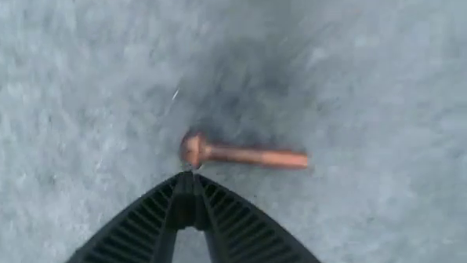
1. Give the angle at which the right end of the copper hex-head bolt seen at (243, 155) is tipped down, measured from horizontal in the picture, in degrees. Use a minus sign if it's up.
6
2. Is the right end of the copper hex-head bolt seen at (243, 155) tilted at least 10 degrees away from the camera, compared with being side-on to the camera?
yes
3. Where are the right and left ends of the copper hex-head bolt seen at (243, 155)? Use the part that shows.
(307, 162) and (180, 148)
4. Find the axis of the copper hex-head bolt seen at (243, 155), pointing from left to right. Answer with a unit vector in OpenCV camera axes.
[0.93, 0.12, 0.35]
